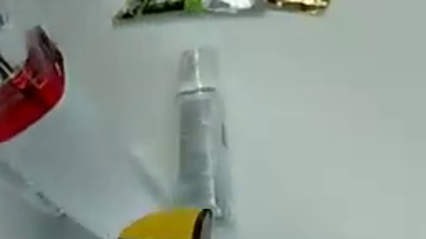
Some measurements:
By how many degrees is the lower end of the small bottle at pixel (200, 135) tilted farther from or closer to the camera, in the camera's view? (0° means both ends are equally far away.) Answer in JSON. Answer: {"direction": "closer", "degrees": 37}
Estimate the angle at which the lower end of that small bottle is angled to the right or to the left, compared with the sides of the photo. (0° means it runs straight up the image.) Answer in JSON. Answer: {"direction": "right", "degrees": 3}
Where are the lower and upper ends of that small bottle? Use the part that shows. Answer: (207, 220) and (198, 49)
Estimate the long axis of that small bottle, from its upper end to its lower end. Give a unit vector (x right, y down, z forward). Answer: [0.05, 0.80, -0.60]
